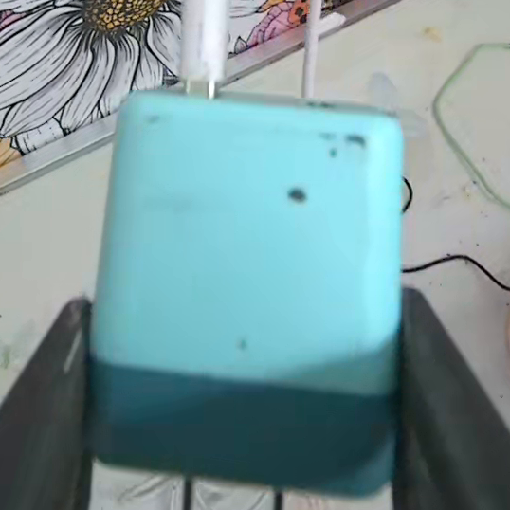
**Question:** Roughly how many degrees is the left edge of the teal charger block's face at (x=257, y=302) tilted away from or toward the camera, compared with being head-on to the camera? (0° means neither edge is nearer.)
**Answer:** 3 degrees away

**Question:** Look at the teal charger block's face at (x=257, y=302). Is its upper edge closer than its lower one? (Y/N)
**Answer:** Y

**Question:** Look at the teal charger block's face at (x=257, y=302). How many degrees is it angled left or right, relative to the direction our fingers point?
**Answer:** 6 degrees left

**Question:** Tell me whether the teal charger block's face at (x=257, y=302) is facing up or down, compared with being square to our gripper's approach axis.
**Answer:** up

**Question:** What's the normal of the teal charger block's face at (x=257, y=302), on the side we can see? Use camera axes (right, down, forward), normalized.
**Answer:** [-0.05, 0.25, -0.97]

